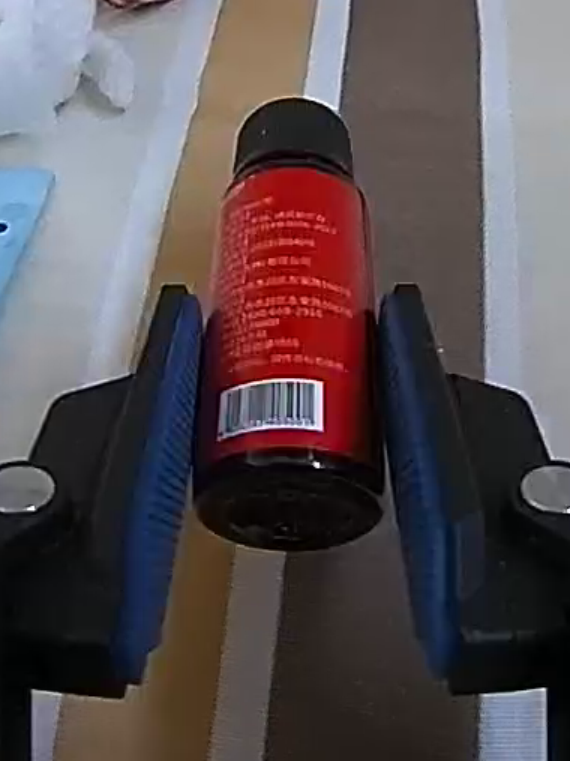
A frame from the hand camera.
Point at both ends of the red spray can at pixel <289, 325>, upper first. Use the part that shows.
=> <292, 98> and <285, 550>
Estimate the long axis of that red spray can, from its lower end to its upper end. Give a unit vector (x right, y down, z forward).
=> [0.02, -0.83, 0.56]
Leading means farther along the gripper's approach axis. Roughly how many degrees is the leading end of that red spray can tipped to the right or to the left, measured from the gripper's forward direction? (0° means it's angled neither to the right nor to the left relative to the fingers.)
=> 1 degree to the right.
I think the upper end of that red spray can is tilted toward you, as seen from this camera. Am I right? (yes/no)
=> No.
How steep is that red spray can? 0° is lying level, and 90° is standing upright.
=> 6 degrees.
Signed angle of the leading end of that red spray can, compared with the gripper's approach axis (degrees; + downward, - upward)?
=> -23
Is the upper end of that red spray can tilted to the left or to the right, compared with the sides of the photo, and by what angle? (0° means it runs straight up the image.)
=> 1 degree to the right.
